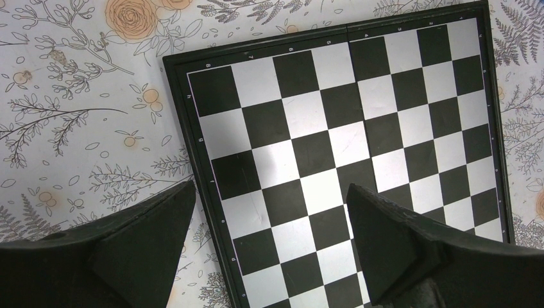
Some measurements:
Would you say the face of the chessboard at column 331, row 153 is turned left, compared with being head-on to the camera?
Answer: No
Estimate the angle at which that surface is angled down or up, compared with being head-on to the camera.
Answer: 5° down
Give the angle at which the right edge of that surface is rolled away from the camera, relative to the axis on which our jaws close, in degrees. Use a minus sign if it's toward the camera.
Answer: 13
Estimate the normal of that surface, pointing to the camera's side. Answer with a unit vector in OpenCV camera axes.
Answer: x=0.22, y=0.08, z=-0.97
